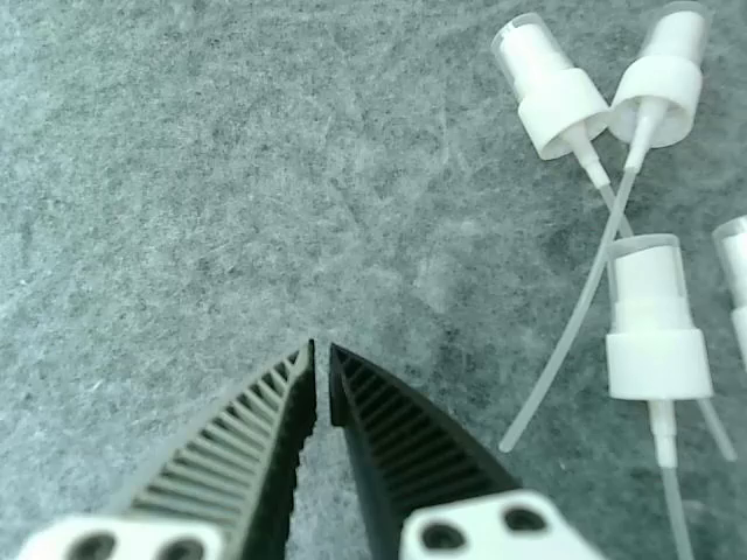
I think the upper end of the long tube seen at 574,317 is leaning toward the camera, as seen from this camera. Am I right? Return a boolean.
false
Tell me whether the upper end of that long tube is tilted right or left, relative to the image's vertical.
right
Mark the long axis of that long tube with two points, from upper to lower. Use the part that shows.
639,171 and 512,456
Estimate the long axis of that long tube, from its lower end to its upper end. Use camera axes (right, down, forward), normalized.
(0.46, -0.86, 0.20)
